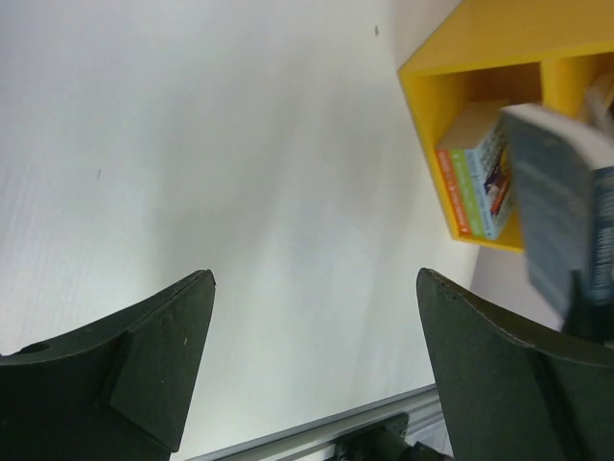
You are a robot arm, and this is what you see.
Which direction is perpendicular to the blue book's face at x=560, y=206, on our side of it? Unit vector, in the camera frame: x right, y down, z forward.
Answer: [-0.94, 0.26, 0.23]
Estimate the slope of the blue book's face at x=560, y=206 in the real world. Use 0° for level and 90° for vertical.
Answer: 42 degrees.
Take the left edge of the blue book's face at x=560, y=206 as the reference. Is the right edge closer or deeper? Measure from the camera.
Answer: Closer.
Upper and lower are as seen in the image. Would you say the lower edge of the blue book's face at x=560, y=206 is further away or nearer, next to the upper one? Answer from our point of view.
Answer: Further away.
